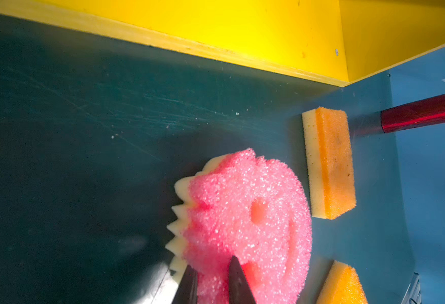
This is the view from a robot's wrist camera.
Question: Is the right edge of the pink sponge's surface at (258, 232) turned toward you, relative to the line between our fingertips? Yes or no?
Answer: No.

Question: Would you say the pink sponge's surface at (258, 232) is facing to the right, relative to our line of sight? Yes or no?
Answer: Yes.

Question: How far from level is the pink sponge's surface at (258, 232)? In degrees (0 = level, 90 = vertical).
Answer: 6°.

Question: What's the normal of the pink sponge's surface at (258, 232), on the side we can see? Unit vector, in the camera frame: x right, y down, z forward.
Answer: [0.61, -0.21, -0.76]

